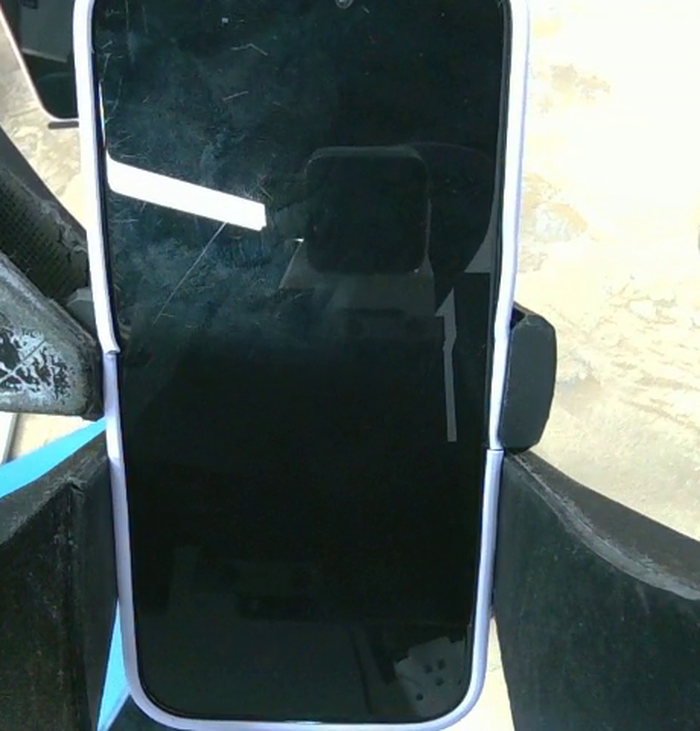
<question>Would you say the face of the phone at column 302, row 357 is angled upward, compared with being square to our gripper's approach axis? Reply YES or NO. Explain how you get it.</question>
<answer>Normal (right, down, forward): (0.03, 0.15, -0.99)
Fingers: (-0.03, -0.77, 0.64)
Result: YES</answer>
